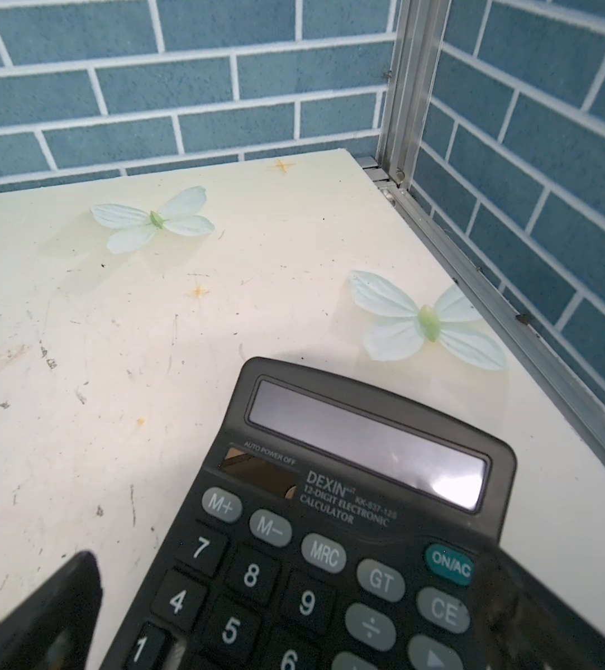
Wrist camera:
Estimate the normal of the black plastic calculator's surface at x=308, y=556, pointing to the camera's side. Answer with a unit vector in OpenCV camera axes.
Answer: (-0.02, -0.60, -0.80)
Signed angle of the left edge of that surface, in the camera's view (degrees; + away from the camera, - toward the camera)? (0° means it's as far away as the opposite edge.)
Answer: 0
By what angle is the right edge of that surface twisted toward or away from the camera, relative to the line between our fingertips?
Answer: 4° toward
